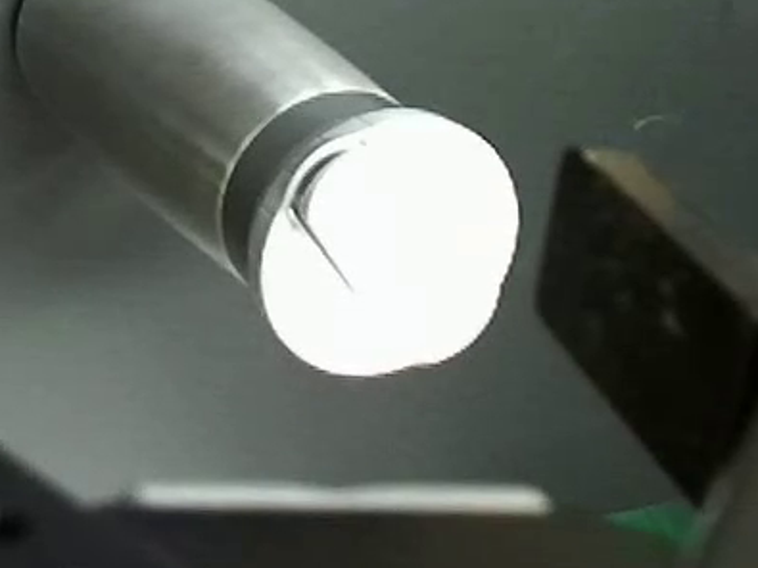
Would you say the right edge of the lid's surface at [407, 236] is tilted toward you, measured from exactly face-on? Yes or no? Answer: No.
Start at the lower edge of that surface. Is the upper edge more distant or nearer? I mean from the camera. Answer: Nearer.
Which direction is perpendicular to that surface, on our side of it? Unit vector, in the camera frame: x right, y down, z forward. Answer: x=0.47, y=0.47, z=-0.74
